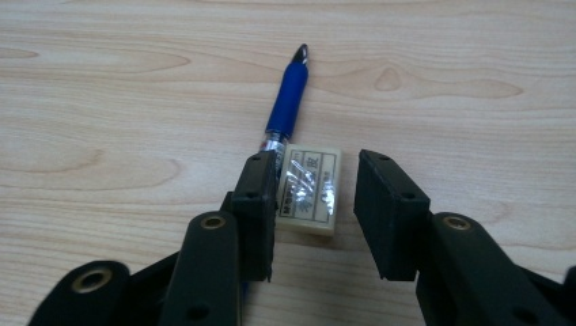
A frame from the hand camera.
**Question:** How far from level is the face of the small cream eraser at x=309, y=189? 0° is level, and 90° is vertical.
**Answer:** 0°

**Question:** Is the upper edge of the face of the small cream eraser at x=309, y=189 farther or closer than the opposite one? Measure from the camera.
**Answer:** Farther

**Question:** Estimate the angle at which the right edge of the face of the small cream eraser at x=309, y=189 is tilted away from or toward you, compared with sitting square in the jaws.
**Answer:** Toward by 6°

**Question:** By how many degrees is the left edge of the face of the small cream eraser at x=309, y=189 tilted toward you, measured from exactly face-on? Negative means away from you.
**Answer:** -2

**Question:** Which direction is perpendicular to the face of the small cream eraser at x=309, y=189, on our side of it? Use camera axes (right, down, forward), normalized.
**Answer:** x=-0.09, y=-0.43, z=-0.90

